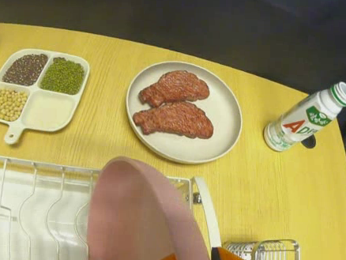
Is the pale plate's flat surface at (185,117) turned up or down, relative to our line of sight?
up

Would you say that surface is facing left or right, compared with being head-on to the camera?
right

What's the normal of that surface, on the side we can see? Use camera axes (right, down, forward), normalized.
x=0.32, y=-0.43, z=-0.85

